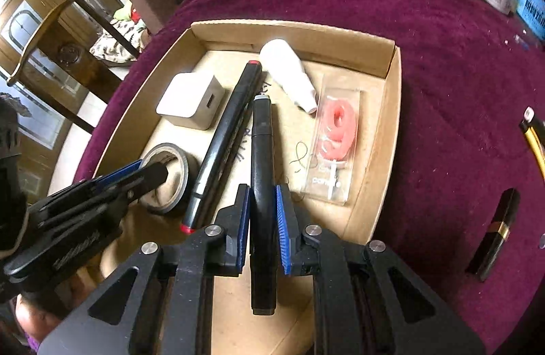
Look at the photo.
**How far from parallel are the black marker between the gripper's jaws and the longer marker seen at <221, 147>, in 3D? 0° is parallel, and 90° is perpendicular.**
22°

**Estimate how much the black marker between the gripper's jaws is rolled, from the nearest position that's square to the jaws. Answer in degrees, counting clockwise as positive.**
-1

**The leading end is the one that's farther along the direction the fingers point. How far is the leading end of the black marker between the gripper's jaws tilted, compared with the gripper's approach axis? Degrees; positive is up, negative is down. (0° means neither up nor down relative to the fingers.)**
46

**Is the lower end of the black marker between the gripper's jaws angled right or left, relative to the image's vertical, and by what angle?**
right by 1°

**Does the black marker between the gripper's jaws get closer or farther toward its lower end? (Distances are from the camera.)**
closer

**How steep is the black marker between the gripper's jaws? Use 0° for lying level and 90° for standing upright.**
4°

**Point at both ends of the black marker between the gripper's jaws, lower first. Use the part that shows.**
<265, 315> and <260, 95>

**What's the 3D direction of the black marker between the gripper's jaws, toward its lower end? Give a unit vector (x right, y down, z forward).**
(0.04, 0.95, -0.31)

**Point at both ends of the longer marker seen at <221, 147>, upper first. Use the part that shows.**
<257, 61> and <189, 234>

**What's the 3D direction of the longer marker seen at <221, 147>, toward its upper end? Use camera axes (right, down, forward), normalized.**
(0.30, -0.94, 0.15)

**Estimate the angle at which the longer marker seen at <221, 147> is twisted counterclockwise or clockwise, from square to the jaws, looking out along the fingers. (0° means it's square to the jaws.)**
clockwise by 22°

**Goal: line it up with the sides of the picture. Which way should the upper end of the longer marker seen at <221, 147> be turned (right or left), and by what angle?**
turn it left by 22°

